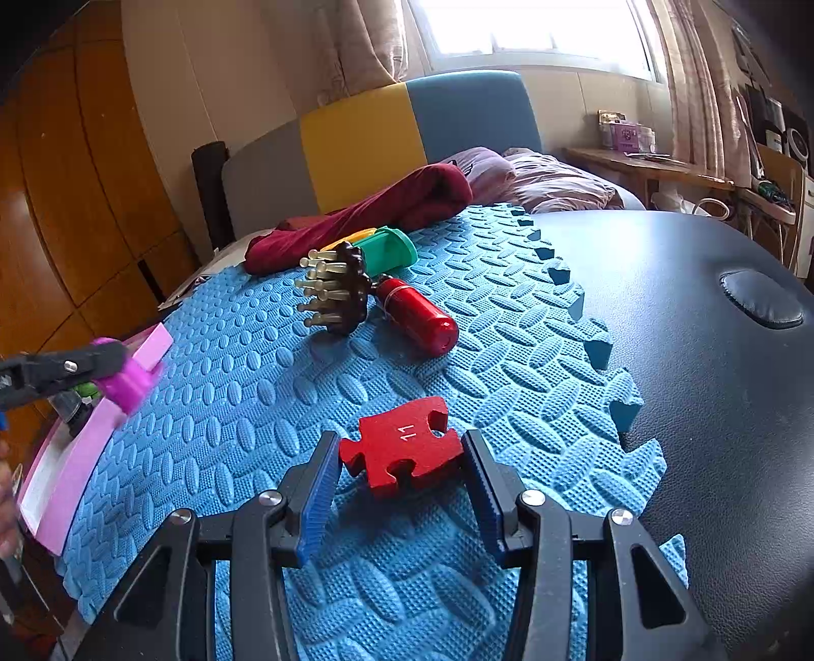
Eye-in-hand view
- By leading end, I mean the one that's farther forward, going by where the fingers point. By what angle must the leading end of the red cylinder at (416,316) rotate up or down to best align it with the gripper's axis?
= Turn it 29° down
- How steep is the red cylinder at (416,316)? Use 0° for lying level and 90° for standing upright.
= 11°
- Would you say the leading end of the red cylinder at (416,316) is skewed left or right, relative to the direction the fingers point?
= Left
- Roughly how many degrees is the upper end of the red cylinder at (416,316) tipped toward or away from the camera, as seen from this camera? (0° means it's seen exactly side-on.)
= 43° away from the camera
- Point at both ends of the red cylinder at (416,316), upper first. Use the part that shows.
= (381,281) and (450,350)
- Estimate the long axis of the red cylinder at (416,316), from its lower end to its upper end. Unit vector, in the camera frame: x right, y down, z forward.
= x=-0.50, y=-0.56, z=0.66
